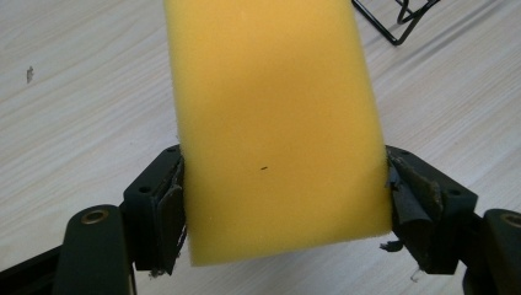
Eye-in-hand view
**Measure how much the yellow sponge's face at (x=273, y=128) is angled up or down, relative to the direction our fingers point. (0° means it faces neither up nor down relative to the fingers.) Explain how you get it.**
Normal (right, down, forward): x=-0.02, y=-0.12, z=-0.99
Fingers: x=0.00, y=-0.32, z=0.95
Result: 25° up

